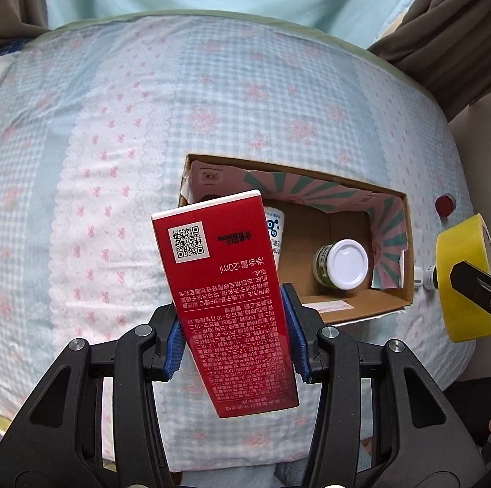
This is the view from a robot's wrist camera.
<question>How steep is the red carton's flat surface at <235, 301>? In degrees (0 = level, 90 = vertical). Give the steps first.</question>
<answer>Normal (right, down, forward): (0.03, 0.11, -0.99)
Up: (0.21, -0.10, -0.97)
Result: 16°</answer>
